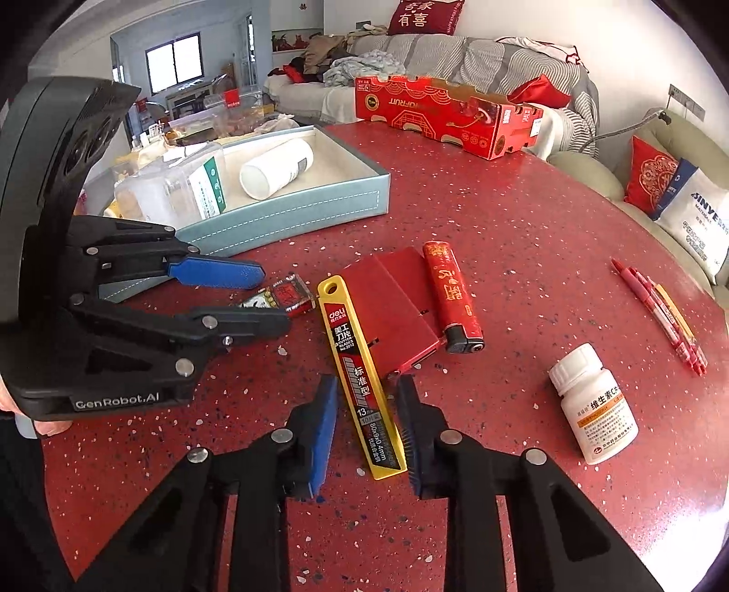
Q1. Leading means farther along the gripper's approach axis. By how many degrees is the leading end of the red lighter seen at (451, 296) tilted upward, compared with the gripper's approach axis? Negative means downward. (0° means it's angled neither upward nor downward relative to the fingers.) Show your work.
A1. Ends: upper (433, 239); lower (467, 354)
Axis, lower to upper (right, down, forward): x=-0.02, y=-0.74, z=0.68
Fingers: x=0.01, y=-0.20, z=0.98
Result: 36

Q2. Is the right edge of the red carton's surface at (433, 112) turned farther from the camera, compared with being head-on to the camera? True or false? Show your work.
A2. Normal (right, down, forward): x=-0.73, y=0.53, z=-0.43
Result: False

